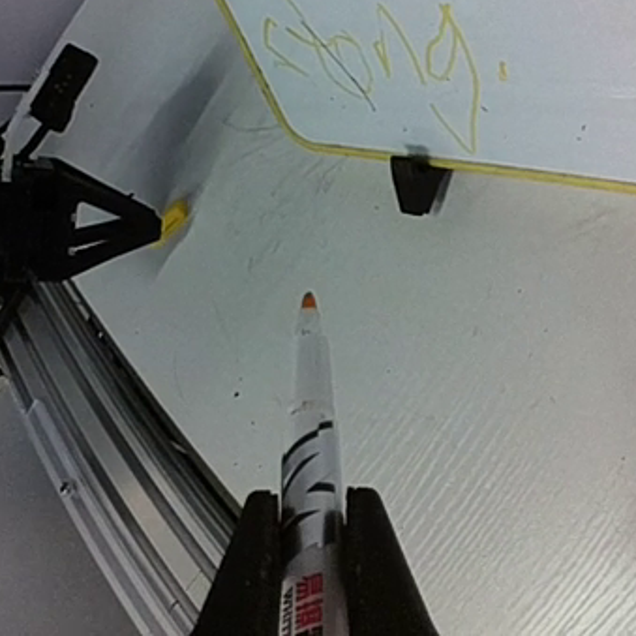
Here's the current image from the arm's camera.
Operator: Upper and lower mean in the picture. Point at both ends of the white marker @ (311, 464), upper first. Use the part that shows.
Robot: (313, 293) and (310, 635)
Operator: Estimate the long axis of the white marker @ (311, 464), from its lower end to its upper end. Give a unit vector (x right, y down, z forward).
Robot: (0.00, -0.64, 0.77)
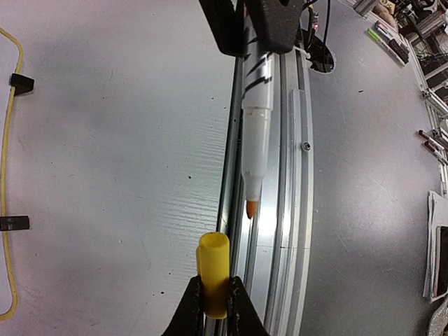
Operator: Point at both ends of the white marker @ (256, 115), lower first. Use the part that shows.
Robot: (252, 218) and (255, 12)
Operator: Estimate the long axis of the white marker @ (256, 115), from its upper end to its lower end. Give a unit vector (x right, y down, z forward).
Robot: (-0.02, 0.98, 0.18)
